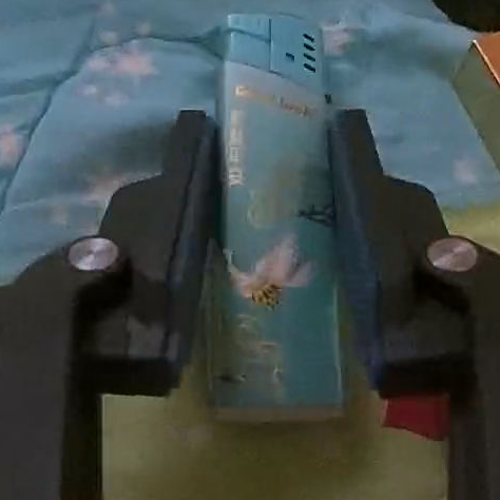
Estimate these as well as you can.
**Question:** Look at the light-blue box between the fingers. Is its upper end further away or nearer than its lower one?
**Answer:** further away

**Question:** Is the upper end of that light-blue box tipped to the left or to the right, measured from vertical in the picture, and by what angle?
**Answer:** 1 degree left

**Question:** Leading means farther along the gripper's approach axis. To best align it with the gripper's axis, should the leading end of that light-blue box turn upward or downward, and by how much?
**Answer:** turn it 37 degrees down

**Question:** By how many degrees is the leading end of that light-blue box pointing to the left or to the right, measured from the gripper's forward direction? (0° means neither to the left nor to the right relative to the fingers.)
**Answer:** 1 degree left

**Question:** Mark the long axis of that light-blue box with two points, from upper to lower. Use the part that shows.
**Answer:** (271, 12) and (280, 422)

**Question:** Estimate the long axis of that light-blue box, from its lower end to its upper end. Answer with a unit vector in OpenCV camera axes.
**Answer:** [0.00, -0.98, 0.22]

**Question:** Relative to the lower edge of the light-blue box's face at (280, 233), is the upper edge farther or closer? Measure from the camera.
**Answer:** farther

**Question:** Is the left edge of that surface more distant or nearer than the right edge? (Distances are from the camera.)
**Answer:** nearer

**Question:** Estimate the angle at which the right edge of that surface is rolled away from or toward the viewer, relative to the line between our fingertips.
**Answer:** 10 degrees away

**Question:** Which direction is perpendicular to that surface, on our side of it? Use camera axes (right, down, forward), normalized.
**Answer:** [0.15, -0.22, -0.96]

